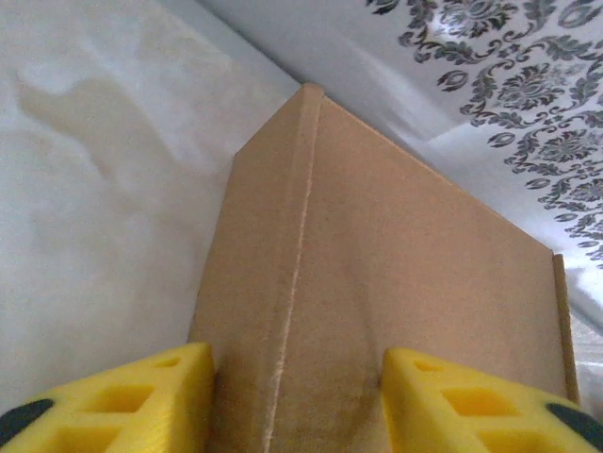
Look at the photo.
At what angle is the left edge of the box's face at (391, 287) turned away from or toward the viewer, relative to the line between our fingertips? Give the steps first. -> Normal (right, down, forward): [0.58, -0.20, -0.79]
Line between the fingertips: [1.00, 0.01, 0.01]
Result: Toward by 35°.
